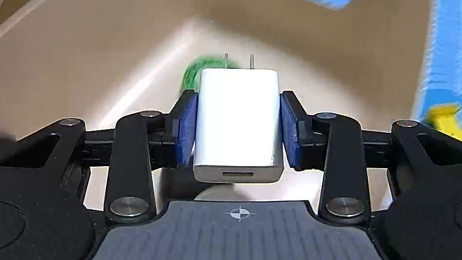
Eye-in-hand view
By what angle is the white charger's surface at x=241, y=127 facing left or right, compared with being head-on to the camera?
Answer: 2 deg left
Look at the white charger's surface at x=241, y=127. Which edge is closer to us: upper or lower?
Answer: The lower edge
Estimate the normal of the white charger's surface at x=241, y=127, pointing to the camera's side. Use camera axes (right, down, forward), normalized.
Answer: x=-0.05, y=-0.38, z=-0.93
